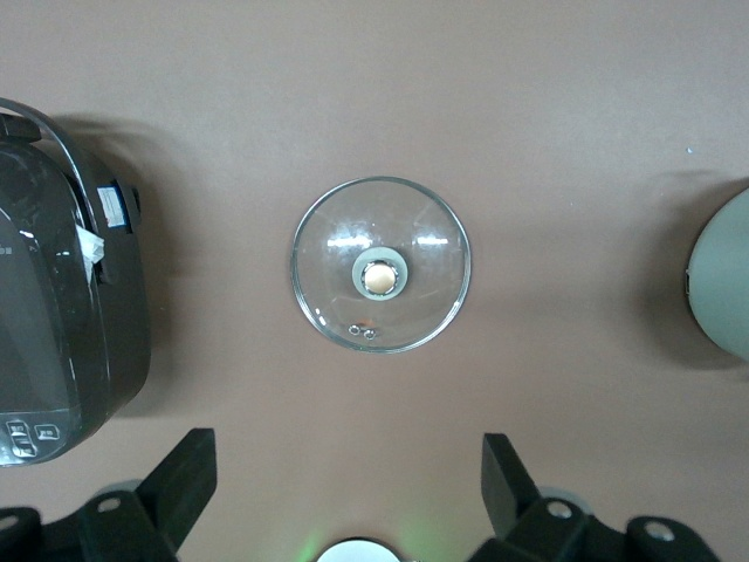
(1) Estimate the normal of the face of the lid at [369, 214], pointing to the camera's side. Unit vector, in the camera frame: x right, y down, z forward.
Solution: [-0.01, 0.20, -0.98]
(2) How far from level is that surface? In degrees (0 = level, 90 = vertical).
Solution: 0°
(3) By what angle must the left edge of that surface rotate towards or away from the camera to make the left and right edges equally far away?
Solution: Turn it towards the camera by 1°
